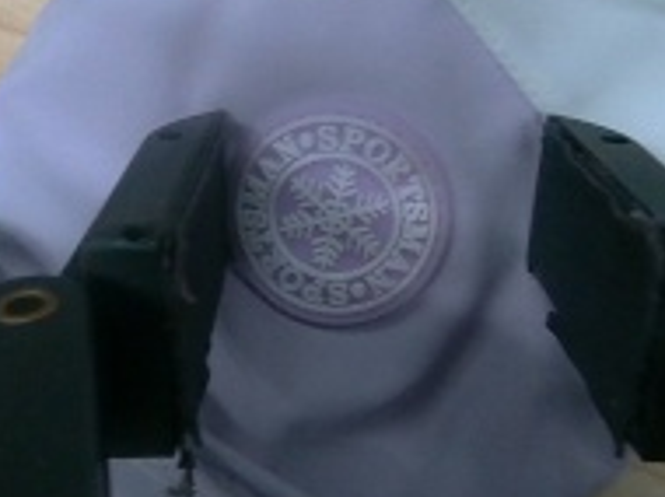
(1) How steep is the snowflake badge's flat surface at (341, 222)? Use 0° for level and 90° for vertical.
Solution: 15 degrees
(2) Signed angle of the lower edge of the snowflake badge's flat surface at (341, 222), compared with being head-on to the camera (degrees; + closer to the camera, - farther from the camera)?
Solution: -2
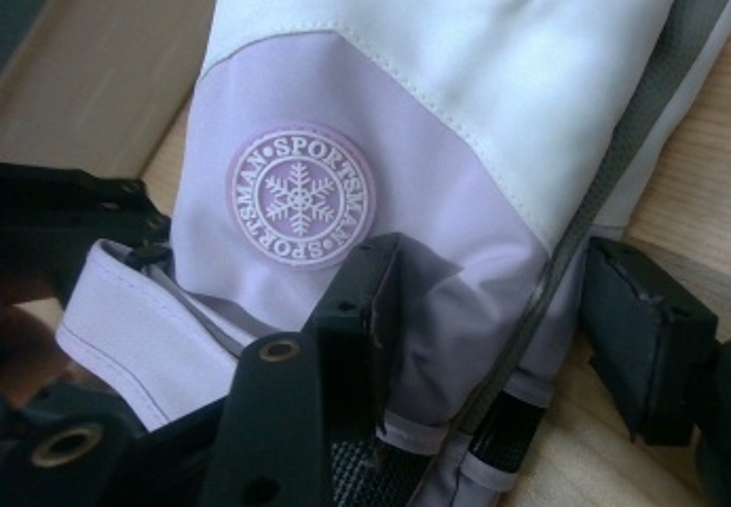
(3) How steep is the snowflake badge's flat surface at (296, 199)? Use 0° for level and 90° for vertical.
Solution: 45 degrees
